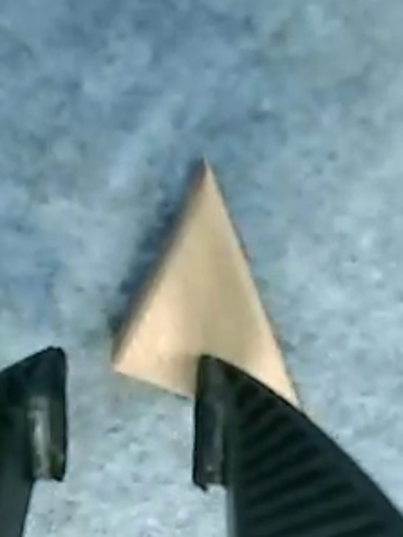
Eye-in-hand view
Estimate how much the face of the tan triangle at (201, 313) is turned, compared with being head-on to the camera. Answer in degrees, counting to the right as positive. 6
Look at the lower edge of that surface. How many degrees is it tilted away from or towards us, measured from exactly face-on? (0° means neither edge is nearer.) 32 degrees away
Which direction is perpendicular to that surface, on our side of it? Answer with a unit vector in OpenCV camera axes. x=0.09, y=0.48, z=-0.87
